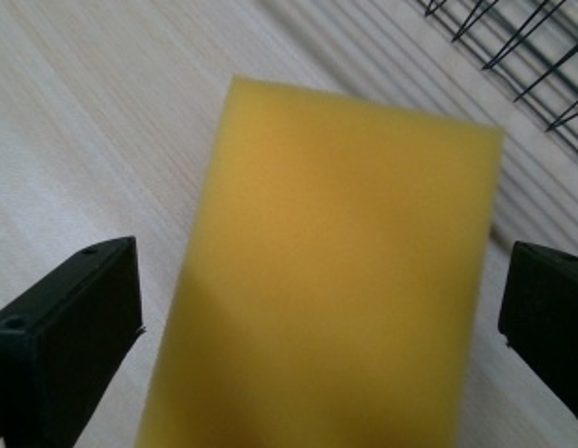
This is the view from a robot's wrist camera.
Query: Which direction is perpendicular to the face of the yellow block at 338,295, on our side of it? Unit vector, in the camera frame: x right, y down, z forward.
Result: x=-0.03, y=-0.11, z=-0.99
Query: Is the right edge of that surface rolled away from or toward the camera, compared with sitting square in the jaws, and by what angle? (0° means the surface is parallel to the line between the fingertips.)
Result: Toward the camera by 3 degrees
